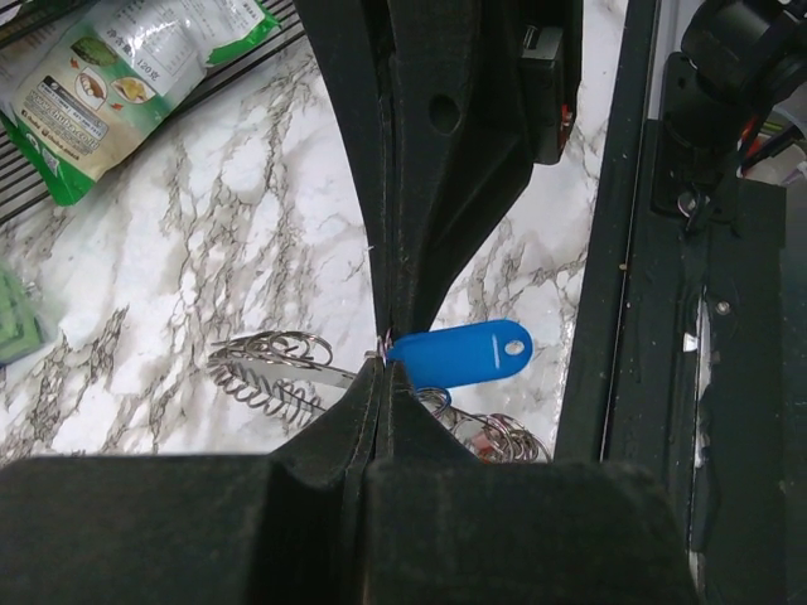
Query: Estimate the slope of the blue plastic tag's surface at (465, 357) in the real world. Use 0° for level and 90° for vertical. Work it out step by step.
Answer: Normal (right, down, forward): x=-0.01, y=0.25, z=-0.97
Up: x=-0.05, y=-0.40, z=-0.92
Result: 38 degrees
